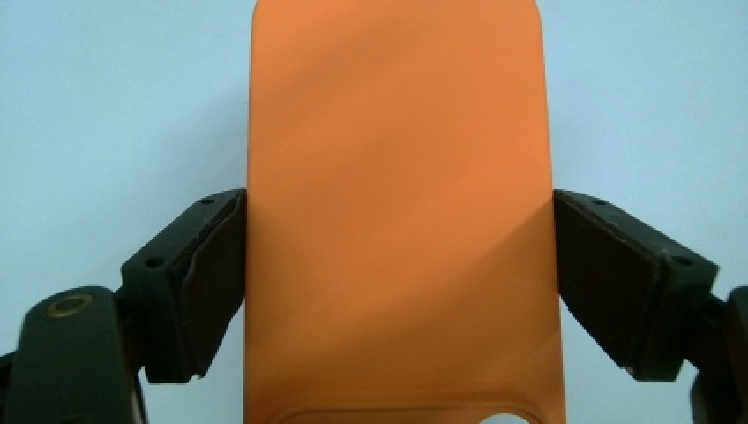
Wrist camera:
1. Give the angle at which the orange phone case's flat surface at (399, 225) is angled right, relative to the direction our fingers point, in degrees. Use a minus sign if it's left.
2
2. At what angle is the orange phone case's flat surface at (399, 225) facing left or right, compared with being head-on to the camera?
Right by 5 degrees
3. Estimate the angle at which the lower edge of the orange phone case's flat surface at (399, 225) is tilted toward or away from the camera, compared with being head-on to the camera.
Toward the camera by 3 degrees
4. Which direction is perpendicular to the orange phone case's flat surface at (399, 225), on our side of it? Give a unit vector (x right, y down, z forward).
x=0.02, y=-0.09, z=-1.00
